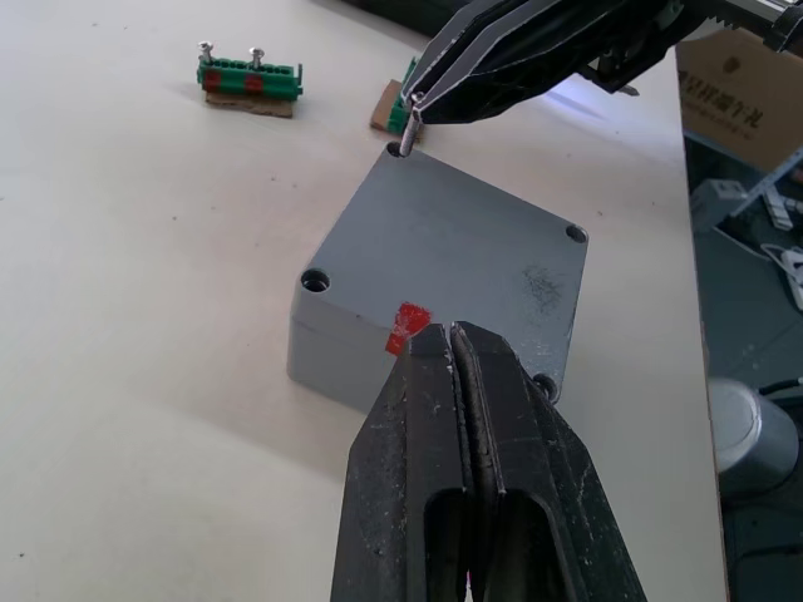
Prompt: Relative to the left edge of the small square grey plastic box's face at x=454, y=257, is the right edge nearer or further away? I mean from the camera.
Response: further away

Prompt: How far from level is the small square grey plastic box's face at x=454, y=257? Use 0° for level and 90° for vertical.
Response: 1 deg

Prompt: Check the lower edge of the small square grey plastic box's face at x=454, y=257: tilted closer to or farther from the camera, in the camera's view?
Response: closer to the camera

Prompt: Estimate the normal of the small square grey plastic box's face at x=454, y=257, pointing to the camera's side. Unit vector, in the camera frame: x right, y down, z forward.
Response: x=0.26, y=-0.53, z=-0.81

